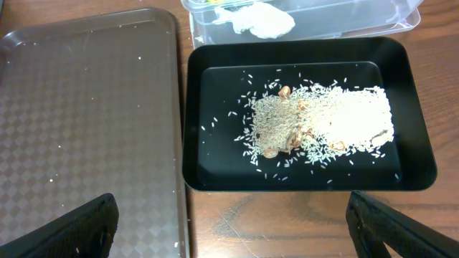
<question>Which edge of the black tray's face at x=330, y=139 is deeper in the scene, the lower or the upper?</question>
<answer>the upper edge</answer>
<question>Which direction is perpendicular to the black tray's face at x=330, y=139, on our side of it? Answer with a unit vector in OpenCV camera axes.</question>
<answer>(-0.07, -0.27, -0.96)</answer>
